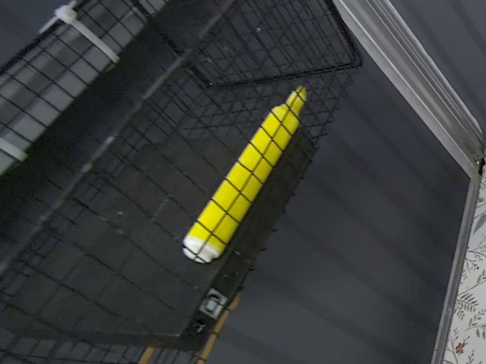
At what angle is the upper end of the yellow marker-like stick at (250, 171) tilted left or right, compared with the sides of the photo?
32 degrees right

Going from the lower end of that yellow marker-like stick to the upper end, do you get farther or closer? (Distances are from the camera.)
farther

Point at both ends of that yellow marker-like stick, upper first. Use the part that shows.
(303, 87) and (194, 260)

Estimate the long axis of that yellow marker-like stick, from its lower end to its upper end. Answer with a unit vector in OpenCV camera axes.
x=0.44, y=-0.73, z=0.52

